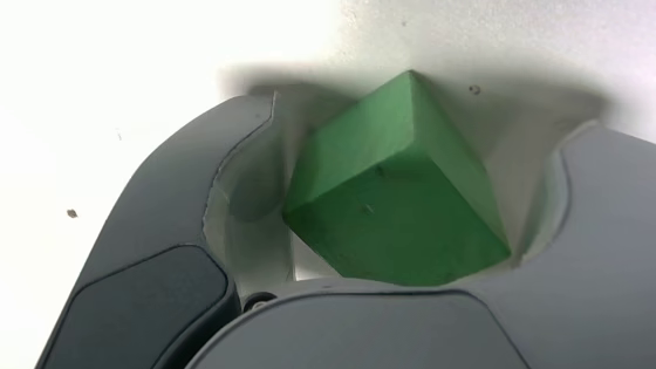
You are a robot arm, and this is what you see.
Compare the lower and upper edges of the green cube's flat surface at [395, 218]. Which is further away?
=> the lower edge
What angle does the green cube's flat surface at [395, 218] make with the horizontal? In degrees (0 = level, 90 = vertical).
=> 3°
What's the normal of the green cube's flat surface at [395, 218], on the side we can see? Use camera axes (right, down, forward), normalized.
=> (-0.11, 0.56, -0.82)
